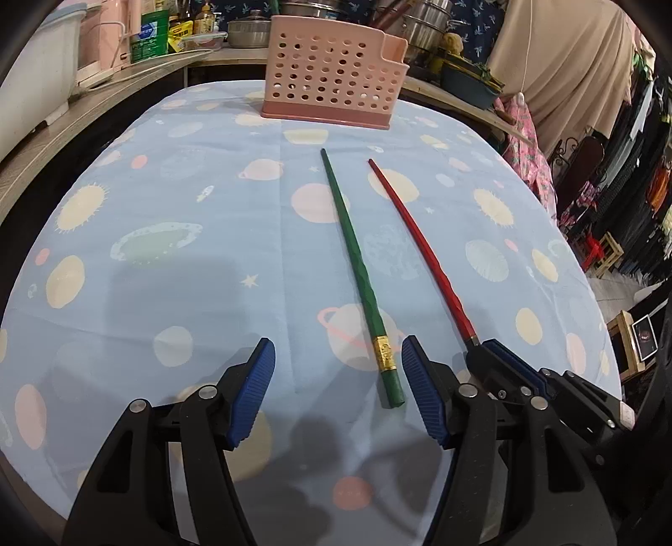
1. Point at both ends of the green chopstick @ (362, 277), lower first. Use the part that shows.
(397, 407) and (321, 149)
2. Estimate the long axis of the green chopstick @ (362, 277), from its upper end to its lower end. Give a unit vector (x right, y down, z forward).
x=0.19, y=0.82, z=-0.55
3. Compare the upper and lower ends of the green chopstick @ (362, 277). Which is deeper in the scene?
The upper end
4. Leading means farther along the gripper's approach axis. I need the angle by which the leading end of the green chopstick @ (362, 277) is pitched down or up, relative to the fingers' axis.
41 degrees up
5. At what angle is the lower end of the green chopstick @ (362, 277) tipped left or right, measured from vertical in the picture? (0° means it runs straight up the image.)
16 degrees right
